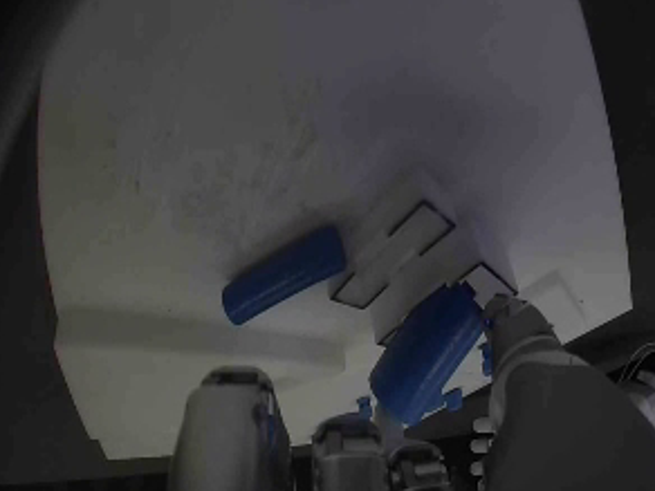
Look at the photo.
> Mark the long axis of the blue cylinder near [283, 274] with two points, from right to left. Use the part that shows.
[342, 246] and [224, 308]
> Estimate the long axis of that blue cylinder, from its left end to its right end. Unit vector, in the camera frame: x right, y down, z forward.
x=0.92, y=-0.32, z=-0.21
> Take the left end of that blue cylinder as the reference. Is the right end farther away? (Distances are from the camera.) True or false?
False
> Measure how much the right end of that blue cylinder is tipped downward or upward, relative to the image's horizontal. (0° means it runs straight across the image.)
28 deg up
